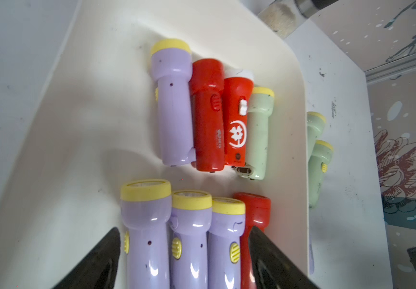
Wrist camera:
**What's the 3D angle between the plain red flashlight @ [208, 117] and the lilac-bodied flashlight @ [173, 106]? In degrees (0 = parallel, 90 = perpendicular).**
4°

